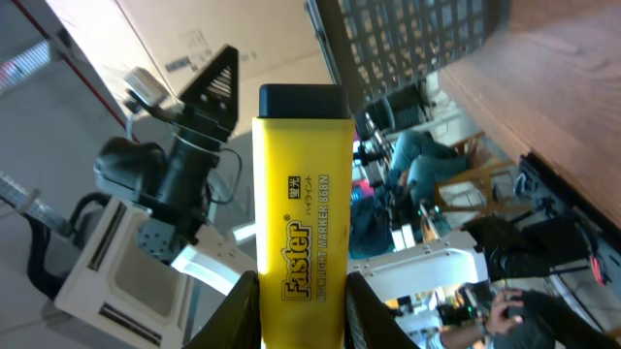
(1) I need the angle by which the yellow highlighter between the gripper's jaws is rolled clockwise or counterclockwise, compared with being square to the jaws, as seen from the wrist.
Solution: 1 degree clockwise
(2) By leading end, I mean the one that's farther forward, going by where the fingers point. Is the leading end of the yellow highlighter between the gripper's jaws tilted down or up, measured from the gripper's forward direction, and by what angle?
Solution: 75 degrees up
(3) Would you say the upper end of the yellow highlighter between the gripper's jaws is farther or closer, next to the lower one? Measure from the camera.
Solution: closer
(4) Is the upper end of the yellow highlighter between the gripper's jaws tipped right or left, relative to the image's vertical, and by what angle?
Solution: 1 degree right
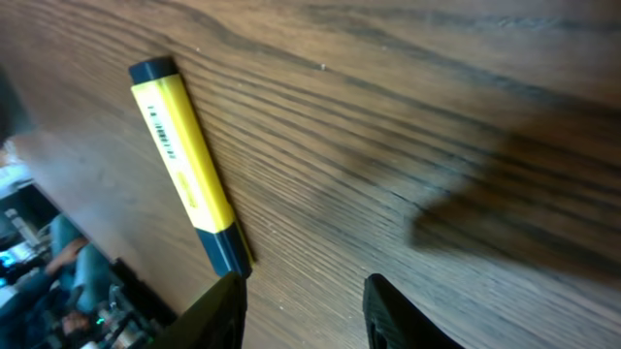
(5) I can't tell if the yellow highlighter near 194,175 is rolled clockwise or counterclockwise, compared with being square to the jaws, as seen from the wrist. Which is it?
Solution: counterclockwise
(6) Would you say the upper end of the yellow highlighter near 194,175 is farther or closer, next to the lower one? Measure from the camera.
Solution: closer
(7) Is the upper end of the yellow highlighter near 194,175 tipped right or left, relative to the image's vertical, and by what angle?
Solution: 23 degrees left
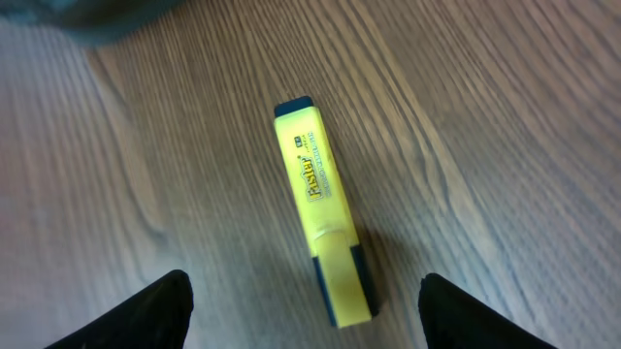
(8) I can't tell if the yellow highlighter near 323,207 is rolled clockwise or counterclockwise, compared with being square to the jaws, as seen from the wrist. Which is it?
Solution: counterclockwise
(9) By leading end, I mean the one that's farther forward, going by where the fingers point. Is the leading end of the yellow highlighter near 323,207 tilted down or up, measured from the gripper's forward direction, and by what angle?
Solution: 49 degrees up
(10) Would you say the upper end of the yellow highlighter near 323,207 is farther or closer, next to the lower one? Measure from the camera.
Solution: farther
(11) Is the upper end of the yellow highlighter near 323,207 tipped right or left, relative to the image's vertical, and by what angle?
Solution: 17 degrees left
